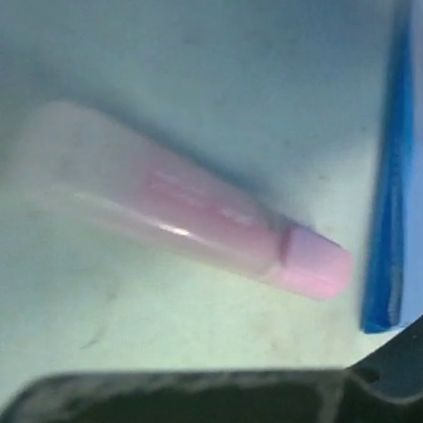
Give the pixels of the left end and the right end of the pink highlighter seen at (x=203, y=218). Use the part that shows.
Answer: (x=14, y=133) and (x=347, y=283)
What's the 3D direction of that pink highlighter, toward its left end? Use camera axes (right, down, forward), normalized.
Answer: [-0.65, -0.36, -0.67]
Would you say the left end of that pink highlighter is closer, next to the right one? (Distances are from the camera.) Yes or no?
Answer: yes
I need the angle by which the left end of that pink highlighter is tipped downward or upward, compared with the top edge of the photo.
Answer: upward by 24 degrees
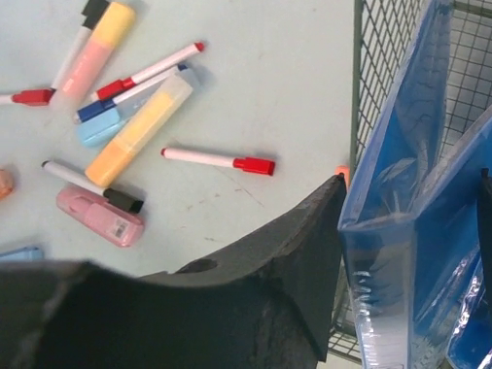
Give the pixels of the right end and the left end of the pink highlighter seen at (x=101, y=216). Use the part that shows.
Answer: (x=138, y=238) and (x=60, y=191)
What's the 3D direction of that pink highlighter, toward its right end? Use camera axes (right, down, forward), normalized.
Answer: [0.76, 0.44, -0.47]
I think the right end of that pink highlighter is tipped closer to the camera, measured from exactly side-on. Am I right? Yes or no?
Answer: yes
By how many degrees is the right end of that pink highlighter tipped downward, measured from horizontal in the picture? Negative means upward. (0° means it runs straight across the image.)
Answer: 31
